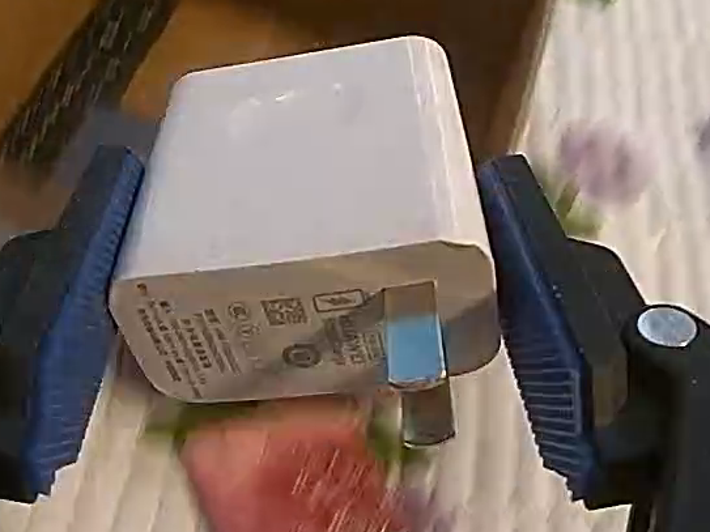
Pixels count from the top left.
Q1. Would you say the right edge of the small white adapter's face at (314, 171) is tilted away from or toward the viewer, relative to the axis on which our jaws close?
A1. toward

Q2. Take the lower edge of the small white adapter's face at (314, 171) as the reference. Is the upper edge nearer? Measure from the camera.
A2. no

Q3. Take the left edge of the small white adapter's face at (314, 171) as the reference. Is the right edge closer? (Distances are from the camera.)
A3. yes

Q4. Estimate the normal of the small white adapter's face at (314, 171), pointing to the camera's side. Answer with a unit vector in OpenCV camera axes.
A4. [-0.14, -0.70, -0.70]

